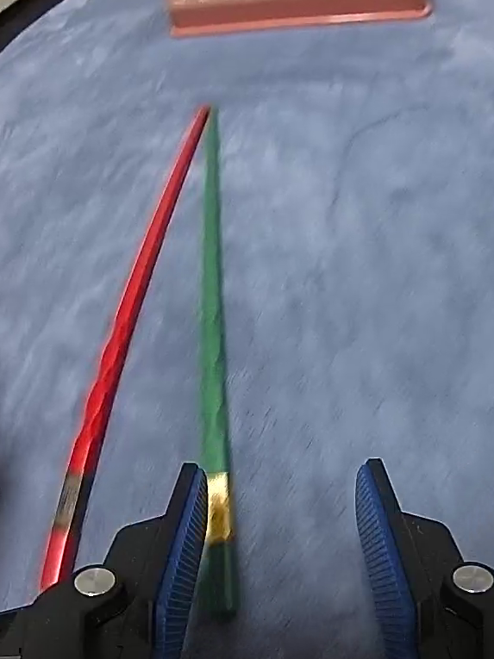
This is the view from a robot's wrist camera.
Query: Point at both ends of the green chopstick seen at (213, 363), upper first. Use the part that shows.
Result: (213, 108) and (223, 619)
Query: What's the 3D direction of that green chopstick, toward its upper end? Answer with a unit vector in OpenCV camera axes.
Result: [-0.05, -0.80, 0.60]
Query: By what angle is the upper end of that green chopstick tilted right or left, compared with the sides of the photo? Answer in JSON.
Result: {"direction": "left", "degrees": 1}
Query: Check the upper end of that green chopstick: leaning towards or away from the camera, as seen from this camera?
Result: Away
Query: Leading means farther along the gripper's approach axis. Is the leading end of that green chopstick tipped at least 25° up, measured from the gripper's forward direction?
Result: Yes
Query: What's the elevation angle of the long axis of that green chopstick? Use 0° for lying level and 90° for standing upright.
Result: 1°
